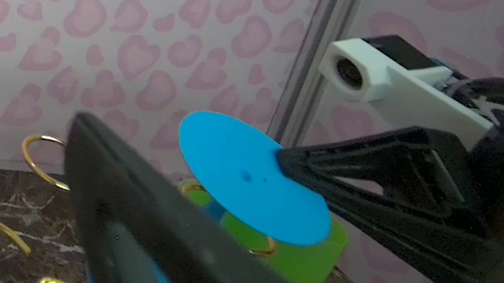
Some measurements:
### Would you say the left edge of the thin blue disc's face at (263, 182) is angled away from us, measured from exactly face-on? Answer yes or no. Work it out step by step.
Normal (right, down, forward): x=0.48, y=-0.62, z=-0.62
Result: no

